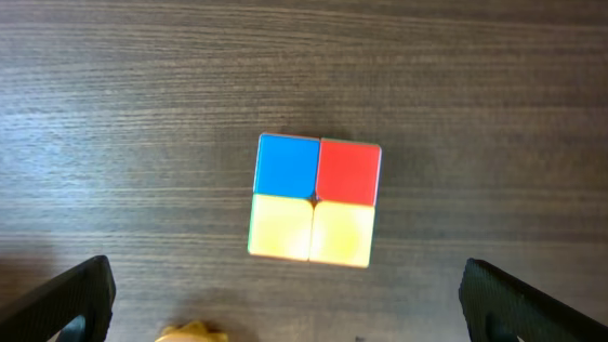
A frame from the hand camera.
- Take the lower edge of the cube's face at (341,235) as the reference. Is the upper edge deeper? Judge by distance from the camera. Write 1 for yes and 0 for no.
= 0
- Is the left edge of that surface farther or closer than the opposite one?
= closer
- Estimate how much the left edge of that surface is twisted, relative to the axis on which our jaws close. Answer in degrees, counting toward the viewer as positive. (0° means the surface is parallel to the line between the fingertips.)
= 2
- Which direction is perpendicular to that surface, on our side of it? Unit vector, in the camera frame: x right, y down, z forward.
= x=0.07, y=0.10, z=-0.99
